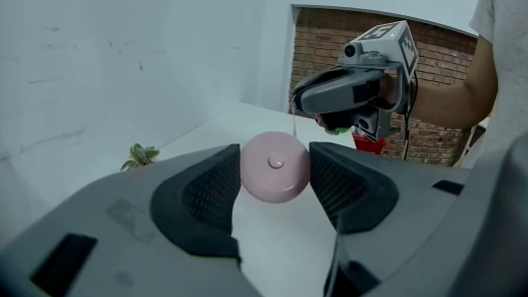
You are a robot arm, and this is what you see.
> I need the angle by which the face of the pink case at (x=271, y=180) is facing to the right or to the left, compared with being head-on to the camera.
3 deg right.
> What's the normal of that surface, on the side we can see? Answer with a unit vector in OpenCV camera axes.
x=0.02, y=-0.31, z=-0.95
